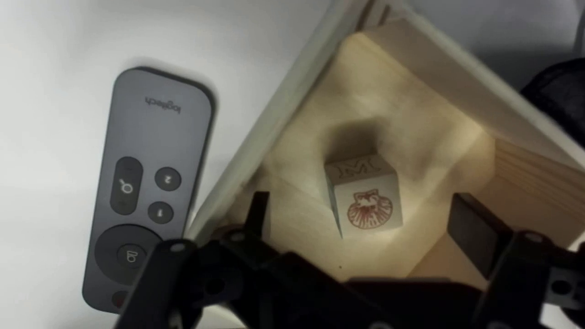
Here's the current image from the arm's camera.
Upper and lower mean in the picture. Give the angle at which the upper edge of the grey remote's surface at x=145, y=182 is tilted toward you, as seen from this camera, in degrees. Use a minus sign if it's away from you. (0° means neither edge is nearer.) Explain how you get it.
Normal (right, down, forward): (0.06, 0.31, -0.95)
Result: 22
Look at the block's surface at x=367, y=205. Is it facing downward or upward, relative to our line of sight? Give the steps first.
Normal (right, down, forward): (0.03, 0.32, -0.95)
Result: Down
